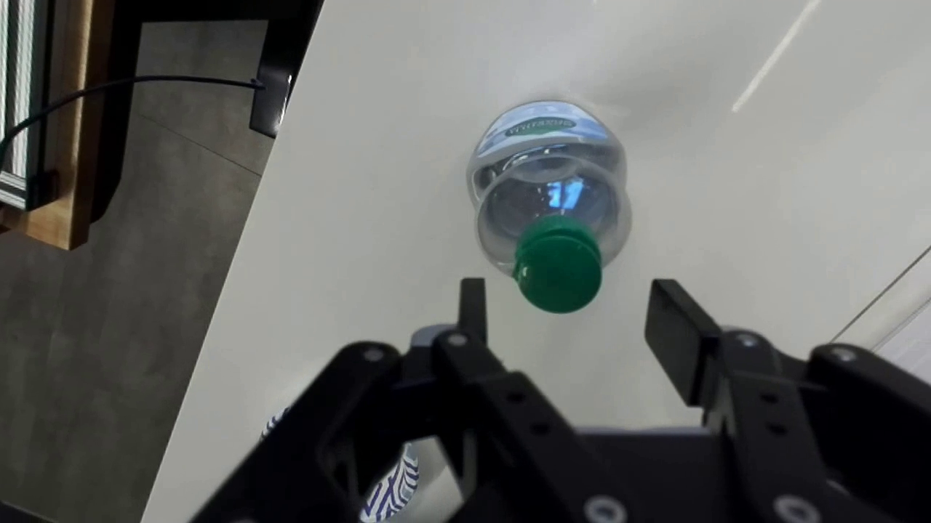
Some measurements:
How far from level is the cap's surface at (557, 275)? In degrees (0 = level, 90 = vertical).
3°

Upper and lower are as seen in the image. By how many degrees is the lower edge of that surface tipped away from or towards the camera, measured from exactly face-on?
away by 23°

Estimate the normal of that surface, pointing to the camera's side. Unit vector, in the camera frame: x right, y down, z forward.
(-0.09, 0.36, -0.93)

